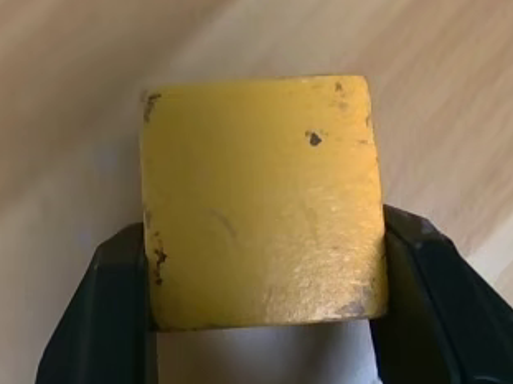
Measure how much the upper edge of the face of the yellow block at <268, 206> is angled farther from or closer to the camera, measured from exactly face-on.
farther from the camera by 7 degrees
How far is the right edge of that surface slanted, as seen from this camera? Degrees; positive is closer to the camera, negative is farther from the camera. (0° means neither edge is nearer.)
-5
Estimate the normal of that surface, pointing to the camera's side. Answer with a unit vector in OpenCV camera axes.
[0.06, -0.15, -0.99]
